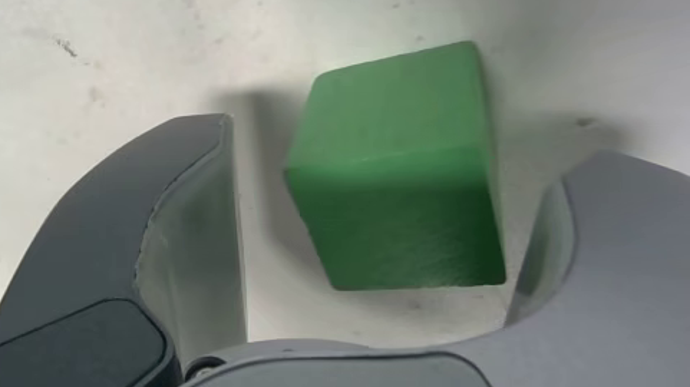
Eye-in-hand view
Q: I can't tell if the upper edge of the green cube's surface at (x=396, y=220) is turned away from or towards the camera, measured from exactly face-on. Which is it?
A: Towards
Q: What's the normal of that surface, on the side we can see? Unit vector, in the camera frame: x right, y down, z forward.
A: x=-0.14, y=0.63, z=-0.76
